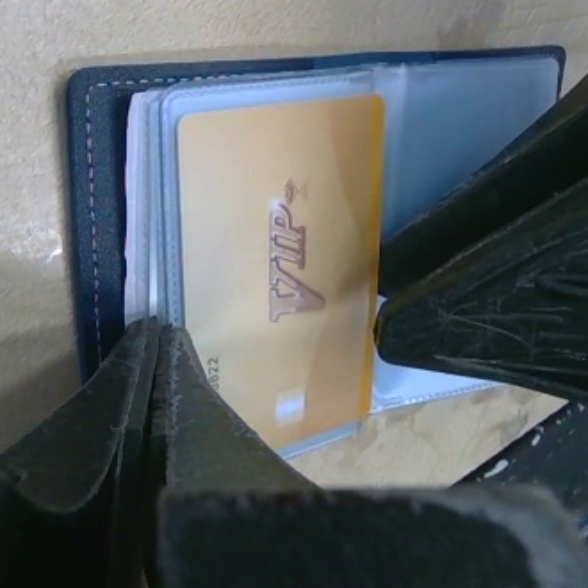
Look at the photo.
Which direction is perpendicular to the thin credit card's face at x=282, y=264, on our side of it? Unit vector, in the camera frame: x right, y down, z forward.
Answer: x=0.59, y=0.29, z=-0.75
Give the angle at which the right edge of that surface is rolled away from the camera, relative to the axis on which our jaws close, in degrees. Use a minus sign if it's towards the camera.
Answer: 28
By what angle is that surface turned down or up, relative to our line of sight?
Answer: down by 18°
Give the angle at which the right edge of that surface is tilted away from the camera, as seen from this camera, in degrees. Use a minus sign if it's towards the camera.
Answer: 37
